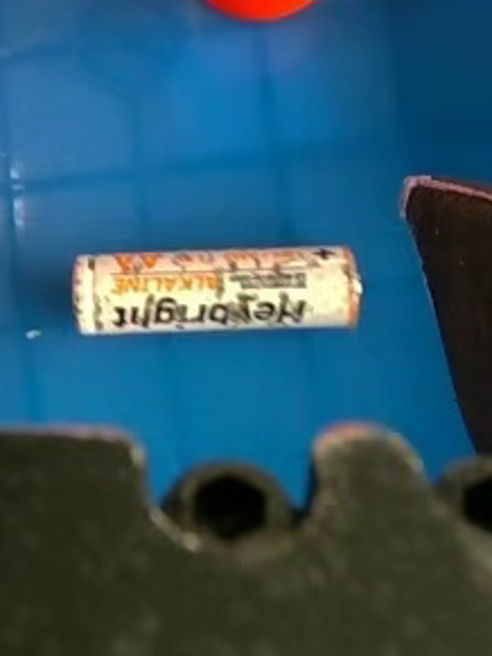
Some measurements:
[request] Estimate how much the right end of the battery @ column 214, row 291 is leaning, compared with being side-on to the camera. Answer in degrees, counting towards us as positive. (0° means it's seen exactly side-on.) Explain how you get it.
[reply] Ends: right column 360, row 285; left column 73, row 297
Axis, left to right (right, down, forward): [1.00, -0.05, 0.06]
Result: -2
